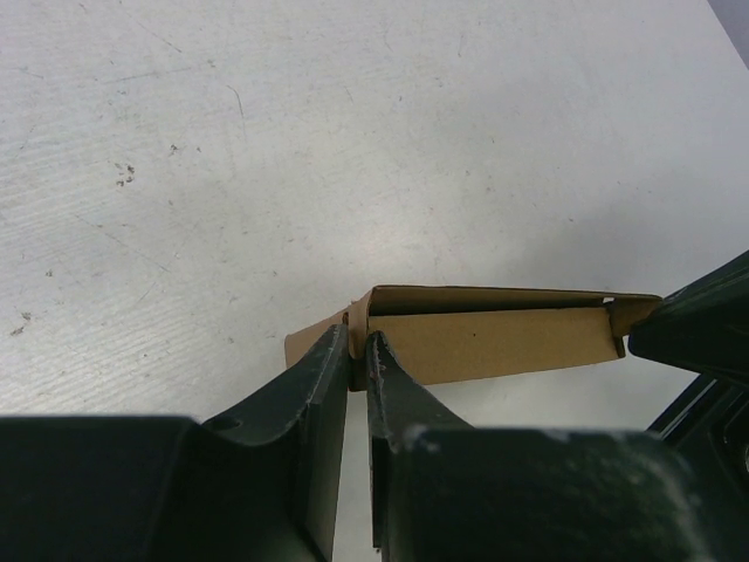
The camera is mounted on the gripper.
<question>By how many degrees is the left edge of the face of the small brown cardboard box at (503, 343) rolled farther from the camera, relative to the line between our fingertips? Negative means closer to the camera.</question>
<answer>-25</answer>
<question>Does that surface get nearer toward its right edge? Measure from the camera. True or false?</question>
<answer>False.</answer>
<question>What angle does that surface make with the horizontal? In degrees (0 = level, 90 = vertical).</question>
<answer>8°.</answer>
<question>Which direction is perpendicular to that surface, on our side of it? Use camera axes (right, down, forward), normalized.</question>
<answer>(0.41, -0.13, -0.90)</answer>
